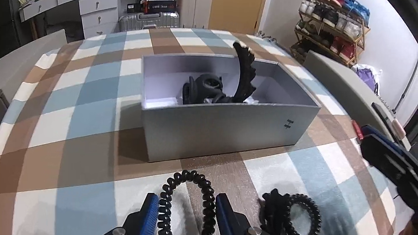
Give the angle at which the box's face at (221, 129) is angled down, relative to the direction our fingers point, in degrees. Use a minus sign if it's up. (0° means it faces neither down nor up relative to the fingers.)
40
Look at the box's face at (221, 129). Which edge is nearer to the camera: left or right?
The left edge
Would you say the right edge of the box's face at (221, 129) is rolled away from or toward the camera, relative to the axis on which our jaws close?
Away from the camera
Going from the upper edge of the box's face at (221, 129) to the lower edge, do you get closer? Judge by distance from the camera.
No
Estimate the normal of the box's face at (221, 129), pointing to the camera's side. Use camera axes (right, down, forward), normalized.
(0.29, 0.67, -0.68)
